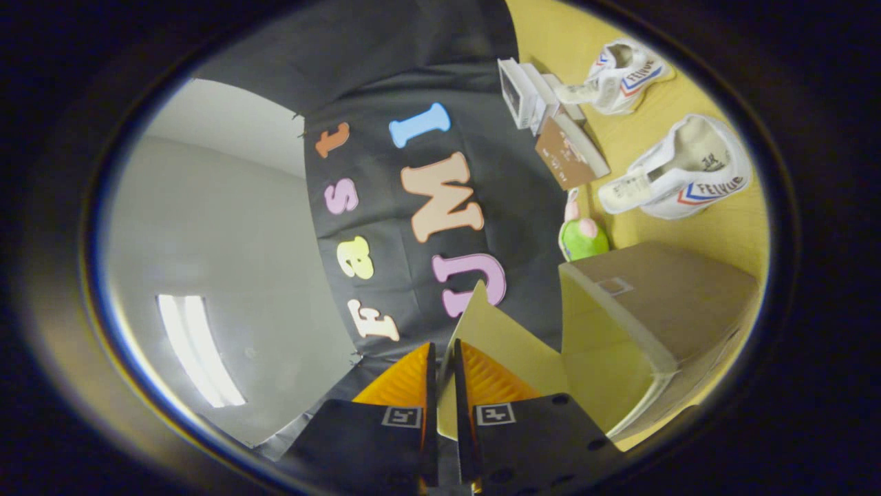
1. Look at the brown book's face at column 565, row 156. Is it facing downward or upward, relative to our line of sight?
down
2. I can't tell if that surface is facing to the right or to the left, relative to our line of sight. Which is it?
left
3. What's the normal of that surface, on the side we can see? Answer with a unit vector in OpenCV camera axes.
[-0.83, 0.46, 0.33]
